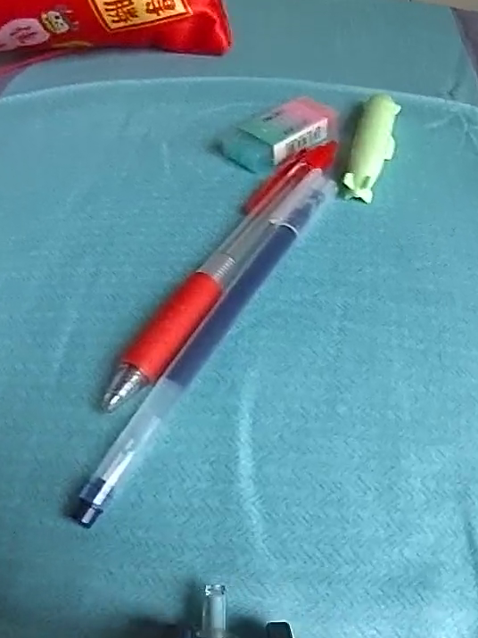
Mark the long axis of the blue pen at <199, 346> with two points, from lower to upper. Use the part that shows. <78, 523> and <328, 177>
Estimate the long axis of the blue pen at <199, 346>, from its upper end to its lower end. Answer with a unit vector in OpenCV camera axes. x=-0.51, y=0.72, z=-0.46
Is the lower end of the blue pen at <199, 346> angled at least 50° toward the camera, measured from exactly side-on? No.
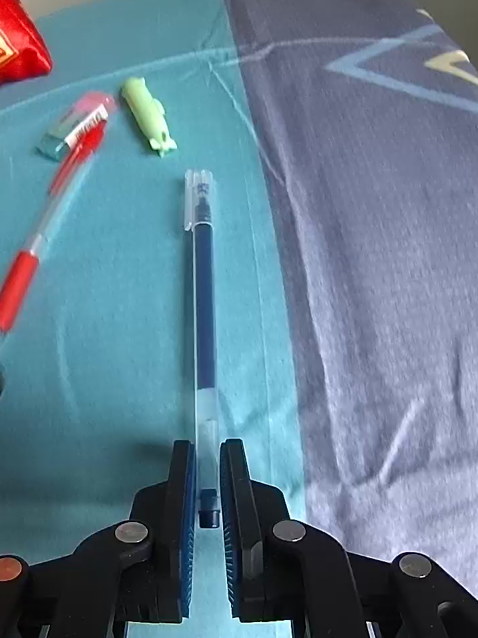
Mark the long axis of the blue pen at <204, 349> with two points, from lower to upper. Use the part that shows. <210, 527> and <199, 170>
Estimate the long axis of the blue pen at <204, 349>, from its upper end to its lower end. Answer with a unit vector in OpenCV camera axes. x=0.06, y=0.92, z=-0.39
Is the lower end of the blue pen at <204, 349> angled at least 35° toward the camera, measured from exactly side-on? No.
